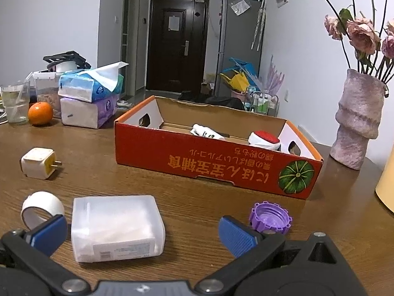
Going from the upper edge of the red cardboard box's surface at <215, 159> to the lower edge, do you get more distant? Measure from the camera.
yes
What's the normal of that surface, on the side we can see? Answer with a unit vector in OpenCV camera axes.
[-0.10, 0.43, -0.90]
